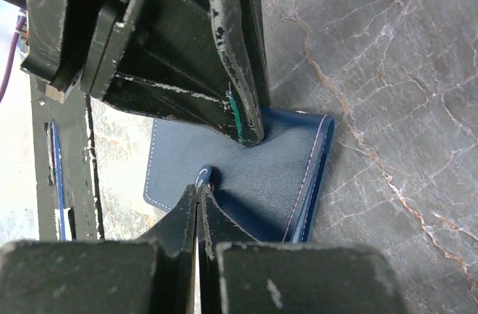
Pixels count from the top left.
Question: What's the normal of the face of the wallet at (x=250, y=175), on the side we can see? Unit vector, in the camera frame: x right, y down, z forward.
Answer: x=-0.47, y=-0.10, z=-0.88

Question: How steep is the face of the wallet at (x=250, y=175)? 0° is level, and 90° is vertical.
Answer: 3°.

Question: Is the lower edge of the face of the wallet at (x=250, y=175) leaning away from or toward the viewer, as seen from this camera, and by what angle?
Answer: 3° toward the viewer.

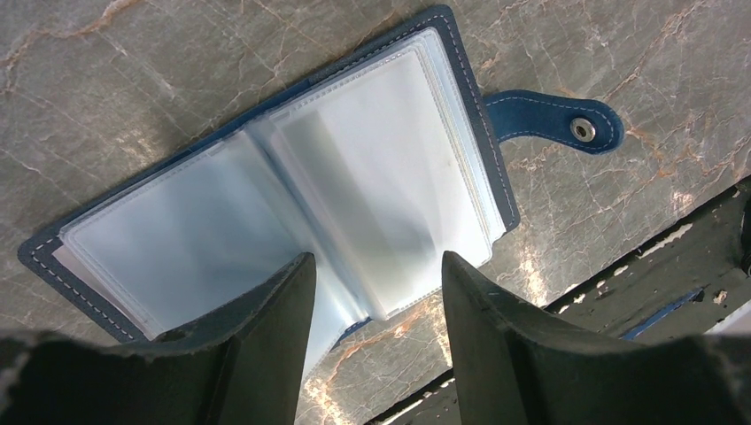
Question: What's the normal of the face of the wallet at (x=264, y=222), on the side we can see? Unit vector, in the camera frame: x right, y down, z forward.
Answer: x=0.24, y=0.34, z=-0.91

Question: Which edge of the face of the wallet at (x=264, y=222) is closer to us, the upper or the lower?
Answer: The upper edge.

